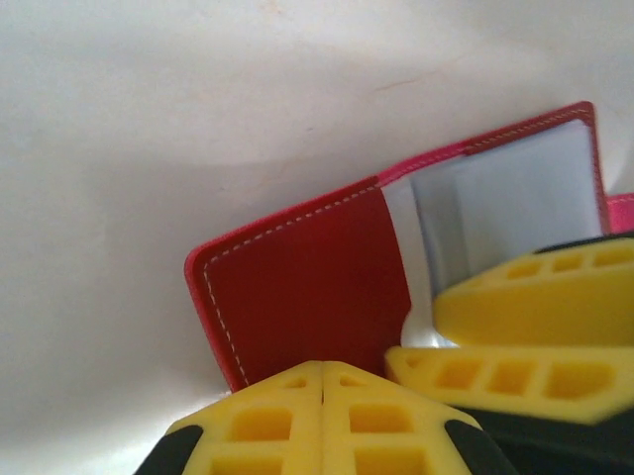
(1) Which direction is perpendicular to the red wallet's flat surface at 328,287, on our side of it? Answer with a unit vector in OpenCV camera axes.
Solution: x=0.52, y=0.02, z=-0.85
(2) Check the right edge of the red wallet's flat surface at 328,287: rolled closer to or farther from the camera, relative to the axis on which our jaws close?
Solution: farther from the camera
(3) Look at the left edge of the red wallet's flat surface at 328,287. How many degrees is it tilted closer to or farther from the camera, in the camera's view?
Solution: 33 degrees closer to the camera
